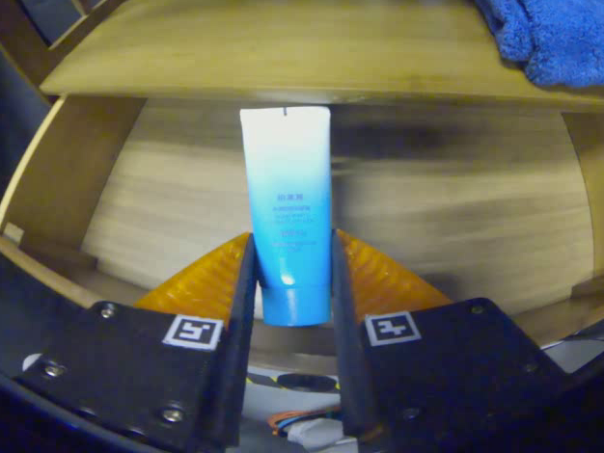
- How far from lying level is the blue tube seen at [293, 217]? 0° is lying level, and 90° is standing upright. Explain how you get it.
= Ends: upper [287, 107]; lower [299, 325]
Axis, lower to upper (right, down, forward): (-0.05, -0.98, -0.21)
Up: (-0.13, -0.24, -0.96)
Result: 26 deg.
